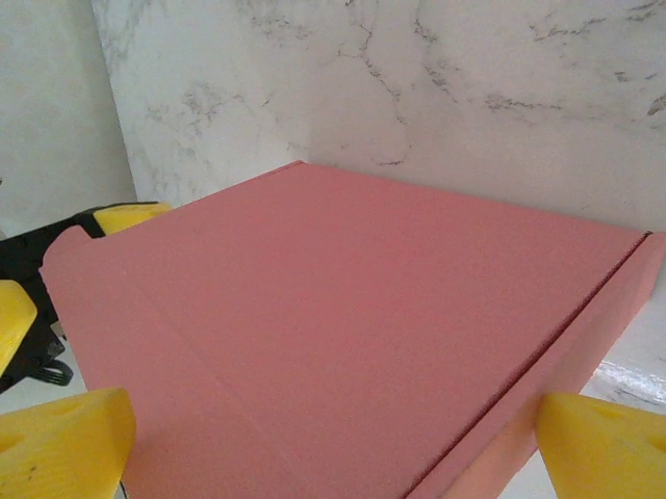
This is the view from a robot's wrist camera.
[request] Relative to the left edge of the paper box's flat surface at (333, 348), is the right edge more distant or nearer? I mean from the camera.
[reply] nearer
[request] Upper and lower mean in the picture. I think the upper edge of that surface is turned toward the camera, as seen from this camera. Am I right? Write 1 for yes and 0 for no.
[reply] 0
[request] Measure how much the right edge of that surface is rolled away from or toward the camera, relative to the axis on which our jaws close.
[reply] toward the camera by 9°
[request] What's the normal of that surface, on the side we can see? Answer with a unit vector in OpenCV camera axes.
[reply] x=-0.17, y=-0.87, z=-0.47
